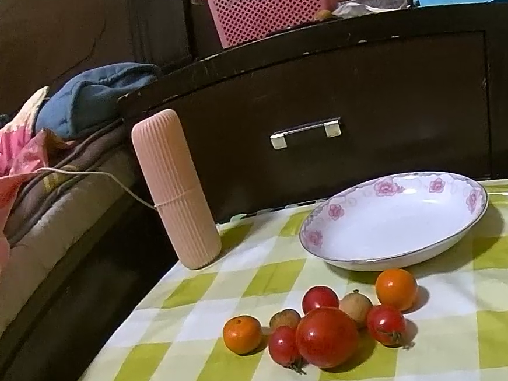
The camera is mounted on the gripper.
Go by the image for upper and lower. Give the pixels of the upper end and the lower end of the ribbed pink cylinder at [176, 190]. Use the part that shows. [151, 115] and [207, 264]
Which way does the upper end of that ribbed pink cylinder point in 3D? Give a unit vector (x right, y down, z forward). [-0.34, -0.90, -0.27]
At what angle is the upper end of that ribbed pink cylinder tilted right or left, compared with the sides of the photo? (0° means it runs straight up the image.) 21° left.
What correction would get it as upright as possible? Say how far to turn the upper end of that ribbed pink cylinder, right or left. Turn it 1° left.
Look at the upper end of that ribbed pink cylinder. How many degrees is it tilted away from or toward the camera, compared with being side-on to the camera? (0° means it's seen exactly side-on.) 12° toward.
